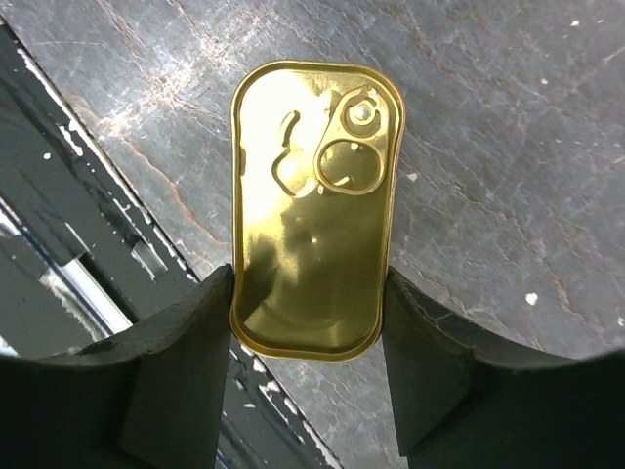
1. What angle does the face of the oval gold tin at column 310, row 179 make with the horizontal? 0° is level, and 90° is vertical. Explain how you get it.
Normal (right, down, forward): (-0.04, 0.18, -0.98)
Up: (0.00, 0.29, -0.96)
Result: 7°.
